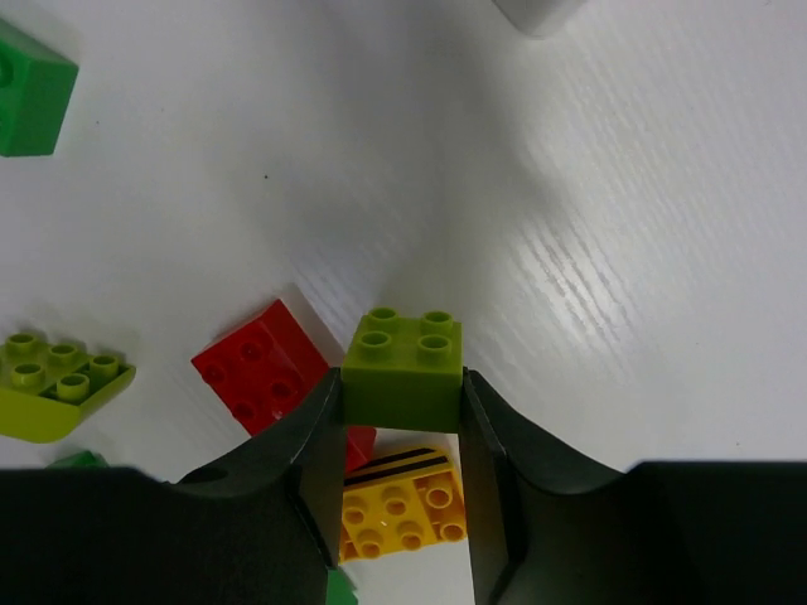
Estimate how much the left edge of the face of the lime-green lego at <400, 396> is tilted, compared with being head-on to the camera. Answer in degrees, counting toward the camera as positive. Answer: -8
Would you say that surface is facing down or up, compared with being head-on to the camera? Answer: down
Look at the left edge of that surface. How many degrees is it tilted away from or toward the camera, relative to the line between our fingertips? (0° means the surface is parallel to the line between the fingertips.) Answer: 6 degrees away
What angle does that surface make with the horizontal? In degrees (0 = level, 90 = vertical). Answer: 8 degrees
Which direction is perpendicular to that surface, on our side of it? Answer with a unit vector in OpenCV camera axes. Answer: (-0.10, 0.45, -0.89)
